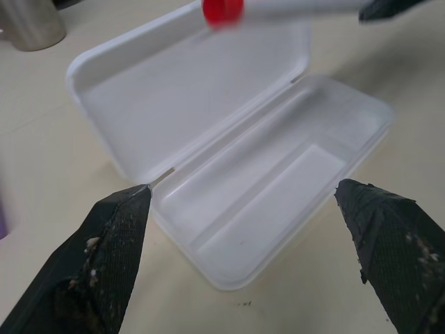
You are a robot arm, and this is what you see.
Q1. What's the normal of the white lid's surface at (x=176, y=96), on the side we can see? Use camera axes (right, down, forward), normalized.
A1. [0.67, 0.39, -0.64]

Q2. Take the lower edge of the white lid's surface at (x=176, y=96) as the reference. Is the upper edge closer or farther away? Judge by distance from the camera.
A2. closer

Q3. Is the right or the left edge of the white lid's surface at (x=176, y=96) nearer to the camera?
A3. left

